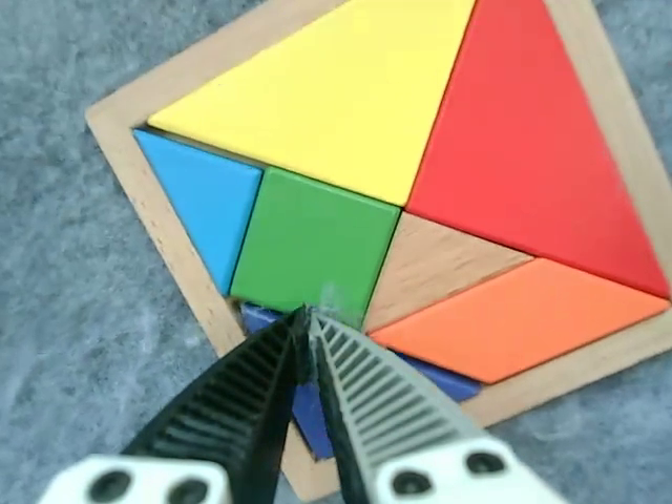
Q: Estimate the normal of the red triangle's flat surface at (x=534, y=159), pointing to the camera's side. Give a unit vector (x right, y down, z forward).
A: [-0.06, 0.11, -0.99]
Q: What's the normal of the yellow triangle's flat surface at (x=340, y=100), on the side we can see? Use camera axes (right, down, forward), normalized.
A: [-0.08, 0.11, -0.99]
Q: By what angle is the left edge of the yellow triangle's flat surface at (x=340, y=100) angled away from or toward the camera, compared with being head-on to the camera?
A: Away by 4°.
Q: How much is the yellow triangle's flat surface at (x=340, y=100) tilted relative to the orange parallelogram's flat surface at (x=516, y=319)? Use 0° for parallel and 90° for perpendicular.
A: 3°.
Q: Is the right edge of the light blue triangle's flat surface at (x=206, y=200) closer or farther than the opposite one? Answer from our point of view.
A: Closer.
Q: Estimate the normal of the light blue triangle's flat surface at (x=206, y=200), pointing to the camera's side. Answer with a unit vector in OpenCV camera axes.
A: [-0.11, 0.14, -0.98]
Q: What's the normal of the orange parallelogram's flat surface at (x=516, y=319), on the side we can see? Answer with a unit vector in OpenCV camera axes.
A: [-0.05, 0.16, -0.99]
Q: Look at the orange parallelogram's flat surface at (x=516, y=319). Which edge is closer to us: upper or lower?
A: Upper.
